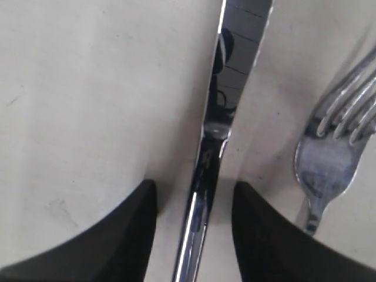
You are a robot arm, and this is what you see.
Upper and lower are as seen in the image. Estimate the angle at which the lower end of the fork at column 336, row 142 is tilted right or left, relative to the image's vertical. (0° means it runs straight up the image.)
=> Left by 21 deg
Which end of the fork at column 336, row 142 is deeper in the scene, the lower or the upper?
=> Lower
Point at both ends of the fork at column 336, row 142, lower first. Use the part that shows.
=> column 302, row 231 and column 372, row 46
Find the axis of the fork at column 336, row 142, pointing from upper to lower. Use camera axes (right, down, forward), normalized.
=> (-0.22, 0.93, 0.30)
